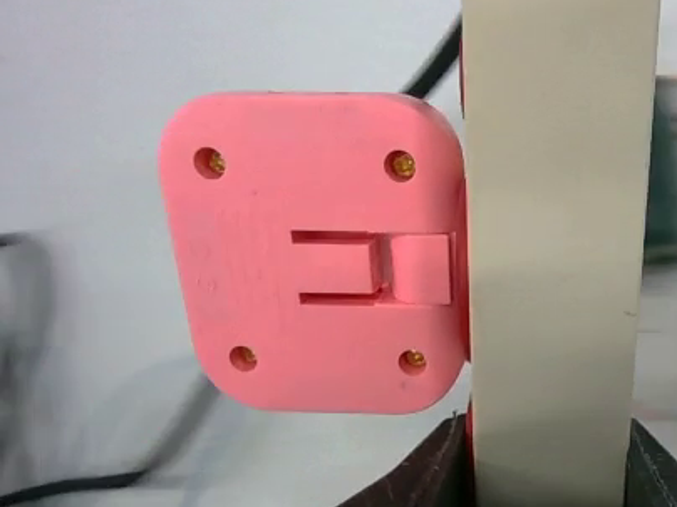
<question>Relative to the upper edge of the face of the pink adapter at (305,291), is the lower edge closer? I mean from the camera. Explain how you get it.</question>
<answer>Normal (right, down, forward): (-0.29, 0.29, -0.91)
Result: no</answer>
